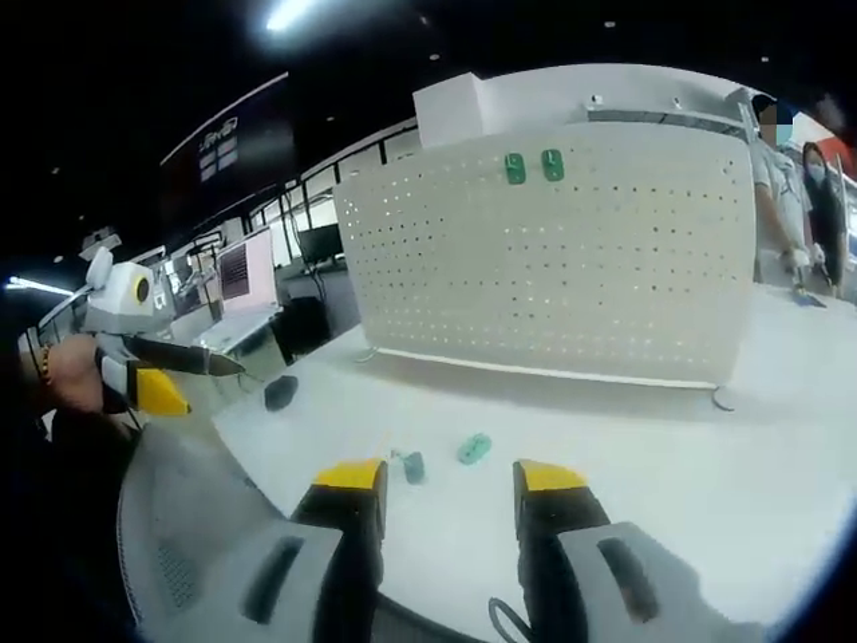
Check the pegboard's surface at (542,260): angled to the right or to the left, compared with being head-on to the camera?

Left.

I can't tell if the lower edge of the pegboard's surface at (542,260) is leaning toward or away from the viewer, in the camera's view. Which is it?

Away.

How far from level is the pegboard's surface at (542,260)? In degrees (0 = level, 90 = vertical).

90°.

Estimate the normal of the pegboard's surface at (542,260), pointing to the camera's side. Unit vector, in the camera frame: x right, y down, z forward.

[-0.53, 0.39, -0.75]

